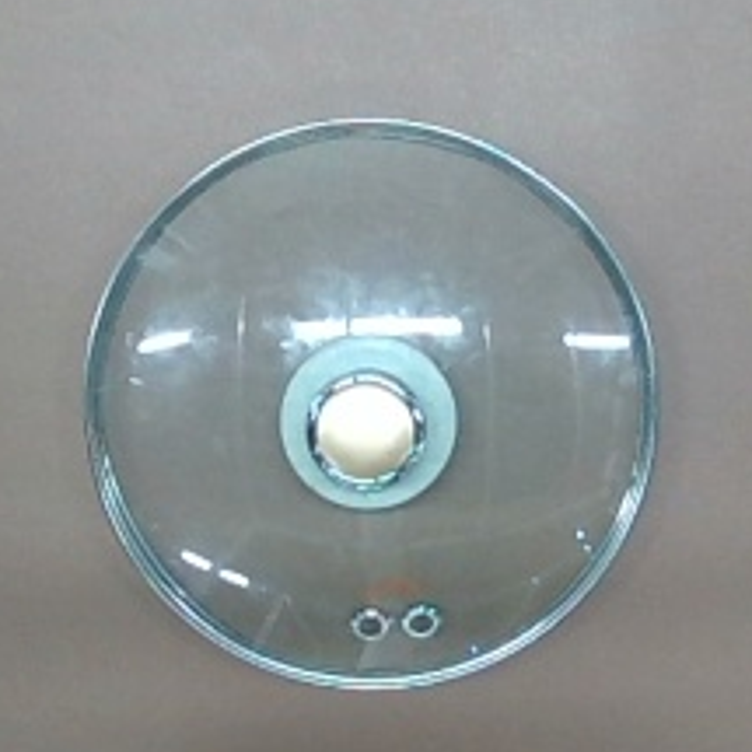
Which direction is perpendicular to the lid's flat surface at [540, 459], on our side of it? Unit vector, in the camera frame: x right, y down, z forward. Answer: [-0.04, 0.08, -1.00]
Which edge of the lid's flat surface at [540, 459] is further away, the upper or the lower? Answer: Lower
